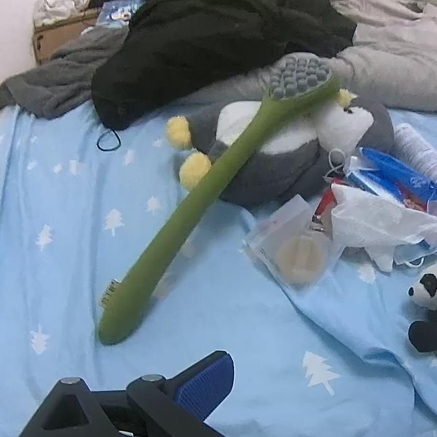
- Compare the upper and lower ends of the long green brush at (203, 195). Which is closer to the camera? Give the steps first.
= Ends: upper (326, 64); lower (101, 342)
Axis, lower to upper (right, down, forward): [0.58, -0.75, 0.32]
Result: The lower end.
